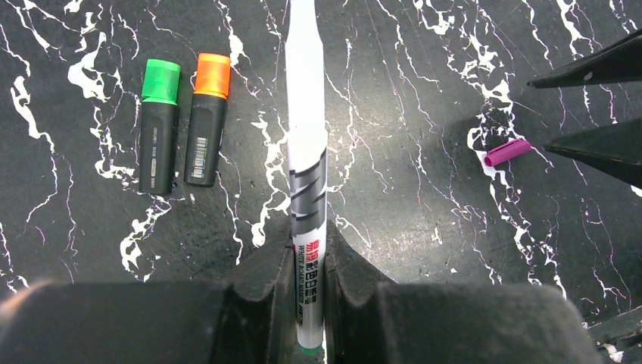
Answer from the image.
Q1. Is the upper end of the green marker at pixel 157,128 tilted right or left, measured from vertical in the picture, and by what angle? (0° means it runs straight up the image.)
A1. Right by 1°.

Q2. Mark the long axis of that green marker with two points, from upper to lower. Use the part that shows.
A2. 158,59 and 155,193

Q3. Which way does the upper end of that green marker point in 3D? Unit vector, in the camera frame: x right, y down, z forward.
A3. (0.04, -1.00, -0.04)

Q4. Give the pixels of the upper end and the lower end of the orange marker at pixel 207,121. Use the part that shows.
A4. 217,54 and 197,185

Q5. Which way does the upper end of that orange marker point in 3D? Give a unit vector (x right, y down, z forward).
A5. (0.16, -0.99, 0.00)

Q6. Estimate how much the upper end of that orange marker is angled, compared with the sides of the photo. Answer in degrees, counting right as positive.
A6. 9

